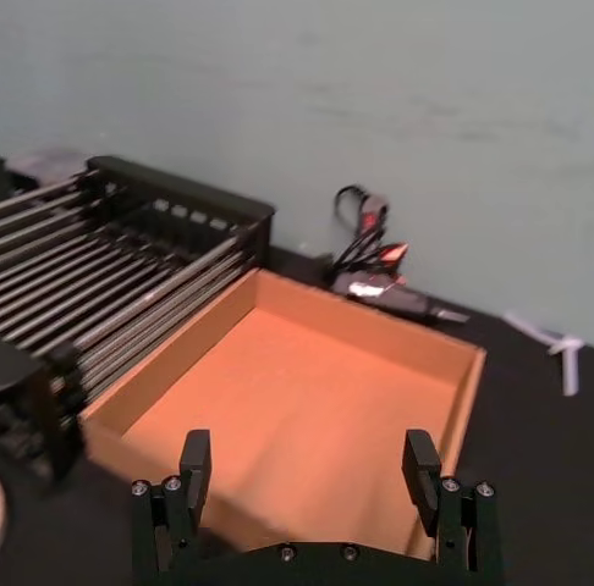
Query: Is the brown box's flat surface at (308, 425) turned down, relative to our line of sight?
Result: no
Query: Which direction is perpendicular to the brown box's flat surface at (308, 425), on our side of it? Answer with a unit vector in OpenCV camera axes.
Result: [0.09, -0.83, -0.56]
